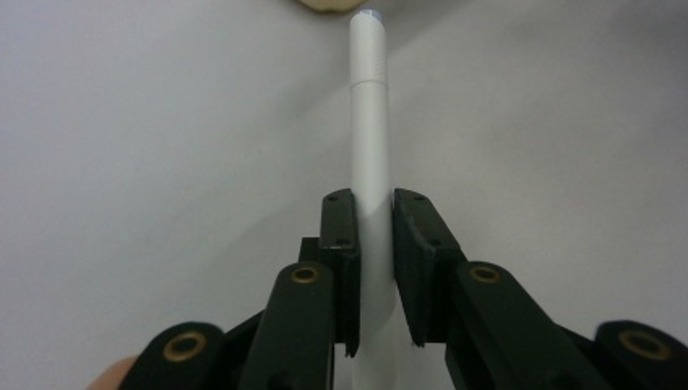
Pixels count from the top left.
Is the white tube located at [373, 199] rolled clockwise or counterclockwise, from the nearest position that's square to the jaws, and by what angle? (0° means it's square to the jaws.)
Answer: CCW by 2°
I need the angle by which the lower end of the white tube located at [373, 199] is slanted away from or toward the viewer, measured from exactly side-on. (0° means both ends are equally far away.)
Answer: toward by 14°
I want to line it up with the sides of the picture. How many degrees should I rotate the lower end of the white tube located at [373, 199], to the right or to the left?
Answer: turn it left by 2°
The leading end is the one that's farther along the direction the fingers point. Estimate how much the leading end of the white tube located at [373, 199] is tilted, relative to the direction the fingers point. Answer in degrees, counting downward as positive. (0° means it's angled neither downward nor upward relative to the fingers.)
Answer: -61
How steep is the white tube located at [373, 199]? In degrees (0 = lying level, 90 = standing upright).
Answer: 12°
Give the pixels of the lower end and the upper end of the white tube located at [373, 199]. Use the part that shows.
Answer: [381, 389] and [365, 11]
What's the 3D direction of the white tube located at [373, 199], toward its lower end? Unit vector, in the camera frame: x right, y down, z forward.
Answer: [0.03, 0.98, -0.20]
